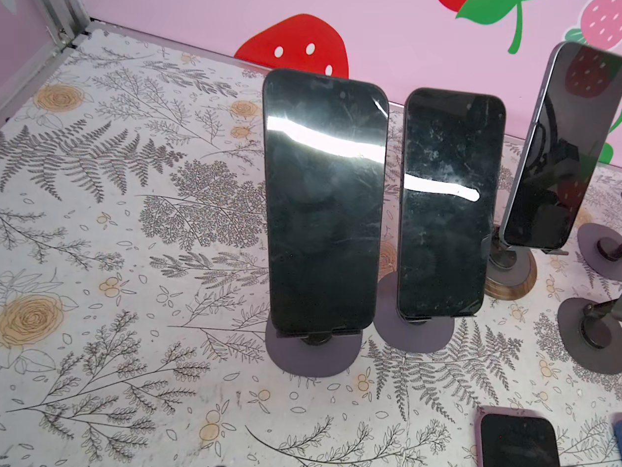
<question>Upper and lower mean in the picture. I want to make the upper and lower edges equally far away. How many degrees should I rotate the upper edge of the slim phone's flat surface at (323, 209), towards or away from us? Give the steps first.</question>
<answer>Normal (right, down, forward): (0.04, 0.19, -0.98)
Result: Turn it 7 degrees away from us.</answer>
